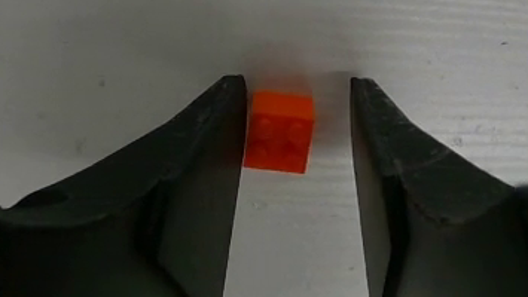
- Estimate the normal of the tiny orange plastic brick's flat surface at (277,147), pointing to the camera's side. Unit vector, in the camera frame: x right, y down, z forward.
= [0.00, 0.41, -0.91]
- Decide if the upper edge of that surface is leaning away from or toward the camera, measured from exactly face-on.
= toward
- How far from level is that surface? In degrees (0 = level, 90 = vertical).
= 4 degrees
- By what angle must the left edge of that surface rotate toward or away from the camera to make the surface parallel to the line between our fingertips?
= turn it away from the camera by 5 degrees
